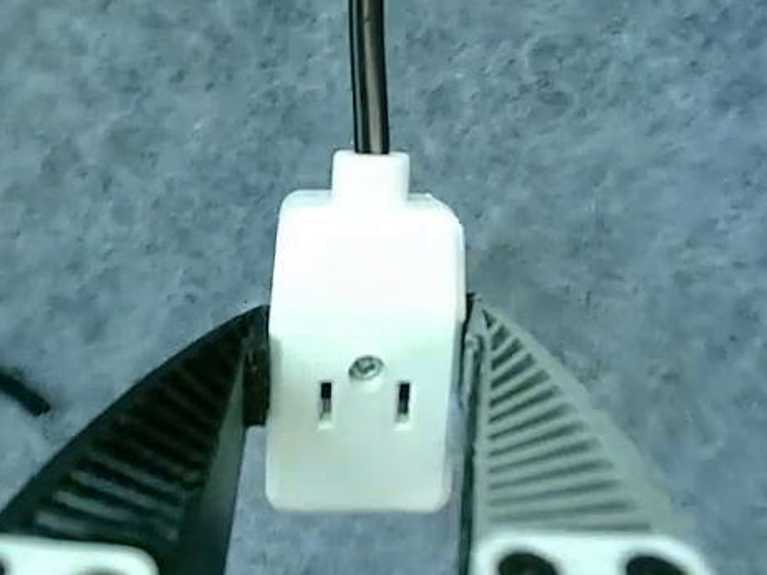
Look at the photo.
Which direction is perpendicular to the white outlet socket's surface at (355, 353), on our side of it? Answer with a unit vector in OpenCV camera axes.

(0.05, 0.16, -0.99)

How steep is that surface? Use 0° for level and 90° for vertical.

13 degrees

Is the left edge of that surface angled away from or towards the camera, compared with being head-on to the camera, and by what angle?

Towards the camera by 1 degree

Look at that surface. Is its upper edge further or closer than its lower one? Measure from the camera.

Closer

